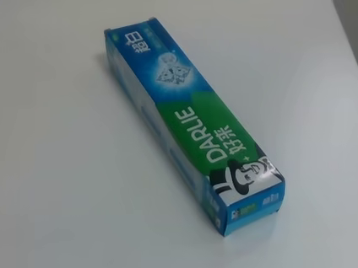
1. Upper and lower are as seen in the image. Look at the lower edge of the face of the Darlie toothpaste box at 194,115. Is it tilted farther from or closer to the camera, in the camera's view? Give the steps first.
Normal (right, down, forward): [-0.01, -0.66, -0.75]
Result: Closer.
